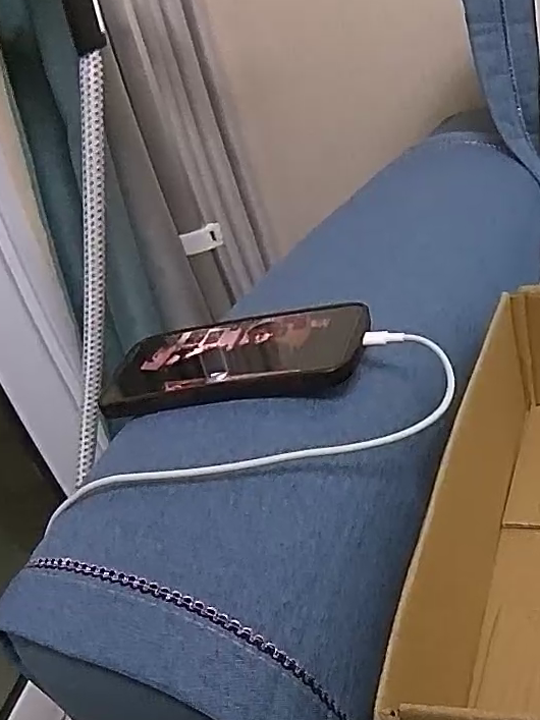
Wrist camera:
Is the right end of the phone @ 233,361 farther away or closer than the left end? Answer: closer
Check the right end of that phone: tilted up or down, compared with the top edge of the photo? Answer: up
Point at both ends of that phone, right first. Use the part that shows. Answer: 372,340 and 97,389
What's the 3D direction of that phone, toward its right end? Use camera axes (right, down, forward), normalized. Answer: x=0.94, y=-0.13, z=-0.32
